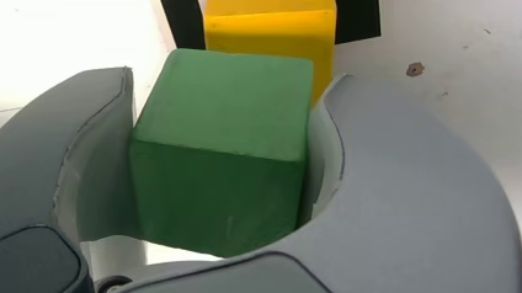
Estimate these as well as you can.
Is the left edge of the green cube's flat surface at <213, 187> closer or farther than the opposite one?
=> farther
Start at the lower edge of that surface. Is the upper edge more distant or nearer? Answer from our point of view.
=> nearer
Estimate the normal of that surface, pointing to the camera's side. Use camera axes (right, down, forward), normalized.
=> x=-0.09, y=0.52, z=-0.85
